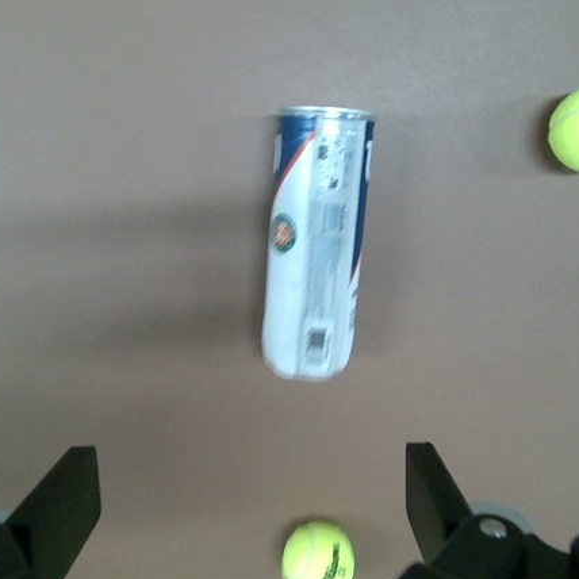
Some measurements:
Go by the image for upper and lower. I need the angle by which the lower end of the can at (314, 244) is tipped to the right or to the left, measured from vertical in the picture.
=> 4 degrees left.
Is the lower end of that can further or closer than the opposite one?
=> Further.
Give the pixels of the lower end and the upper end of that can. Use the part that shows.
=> (305, 379) and (323, 106)
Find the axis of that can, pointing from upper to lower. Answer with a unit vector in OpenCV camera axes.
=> x=-0.05, y=0.97, z=0.25
